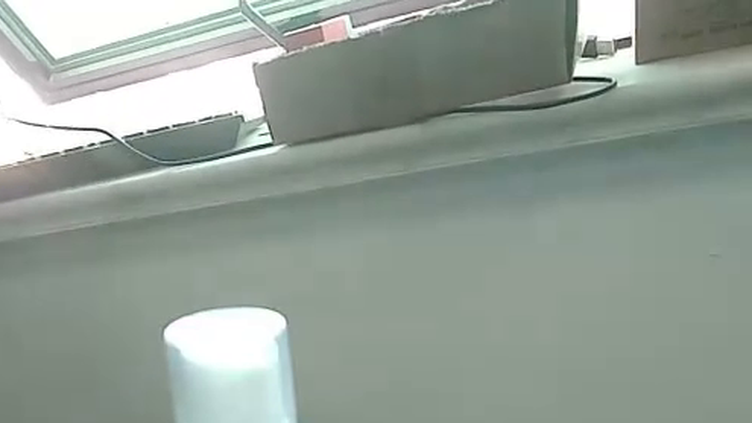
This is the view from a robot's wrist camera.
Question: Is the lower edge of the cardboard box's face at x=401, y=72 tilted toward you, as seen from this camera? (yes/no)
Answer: no

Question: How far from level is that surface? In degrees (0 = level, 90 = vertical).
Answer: 85°

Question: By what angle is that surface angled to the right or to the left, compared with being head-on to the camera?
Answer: left by 16°

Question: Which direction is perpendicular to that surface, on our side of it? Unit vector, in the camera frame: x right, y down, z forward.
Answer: x=-0.30, y=0.38, z=-0.88

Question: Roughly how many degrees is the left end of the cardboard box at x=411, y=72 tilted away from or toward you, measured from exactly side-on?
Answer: away by 18°

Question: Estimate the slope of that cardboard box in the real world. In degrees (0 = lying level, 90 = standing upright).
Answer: 2°

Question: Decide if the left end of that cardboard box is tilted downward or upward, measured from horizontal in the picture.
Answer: down

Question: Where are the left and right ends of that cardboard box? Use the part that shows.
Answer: x=261, y=108 and x=577, y=33

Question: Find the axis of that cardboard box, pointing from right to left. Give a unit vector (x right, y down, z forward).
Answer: x=-0.93, y=0.11, z=0.36

